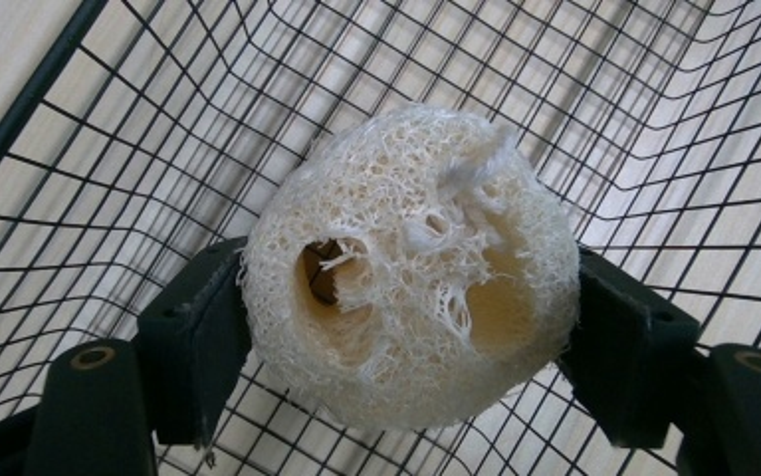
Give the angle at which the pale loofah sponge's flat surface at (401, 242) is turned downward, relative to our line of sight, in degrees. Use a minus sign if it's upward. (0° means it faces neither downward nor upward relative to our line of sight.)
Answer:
9
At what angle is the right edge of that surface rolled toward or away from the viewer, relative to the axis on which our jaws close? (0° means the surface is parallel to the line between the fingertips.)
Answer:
5° toward the viewer.
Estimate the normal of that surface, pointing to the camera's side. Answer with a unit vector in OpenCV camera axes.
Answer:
(-0.02, 0.15, -0.99)
